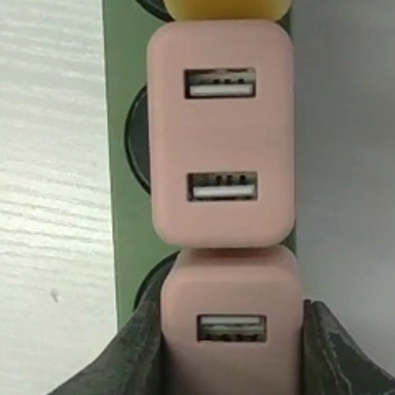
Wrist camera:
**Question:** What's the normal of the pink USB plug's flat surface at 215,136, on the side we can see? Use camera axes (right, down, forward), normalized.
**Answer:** x=-0.07, y=0.06, z=-1.00

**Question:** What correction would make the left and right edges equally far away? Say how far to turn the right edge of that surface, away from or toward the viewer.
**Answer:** turn it 3 degrees away from the viewer

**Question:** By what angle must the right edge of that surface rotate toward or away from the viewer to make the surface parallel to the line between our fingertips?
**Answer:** 0 degrees

